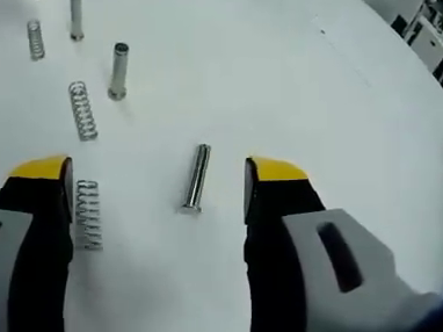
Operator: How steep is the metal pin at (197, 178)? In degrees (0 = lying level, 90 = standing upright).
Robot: 1°.
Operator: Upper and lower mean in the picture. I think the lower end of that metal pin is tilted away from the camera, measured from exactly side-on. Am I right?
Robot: No.
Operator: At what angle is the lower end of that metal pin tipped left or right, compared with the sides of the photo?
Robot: Left by 13°.
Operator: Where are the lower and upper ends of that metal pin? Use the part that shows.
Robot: (189, 211) and (205, 144)
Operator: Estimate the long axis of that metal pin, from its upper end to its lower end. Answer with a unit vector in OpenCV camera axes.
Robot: (-0.11, 0.88, -0.46)
